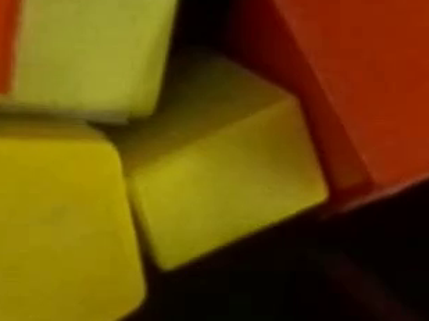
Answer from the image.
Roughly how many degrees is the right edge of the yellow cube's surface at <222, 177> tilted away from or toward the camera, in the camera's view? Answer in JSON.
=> {"direction": "away", "degrees": 30}
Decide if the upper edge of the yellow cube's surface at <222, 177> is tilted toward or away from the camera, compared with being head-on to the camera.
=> Toward.
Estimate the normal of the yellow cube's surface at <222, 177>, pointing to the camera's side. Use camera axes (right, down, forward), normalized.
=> (0.46, 0.32, -0.83)
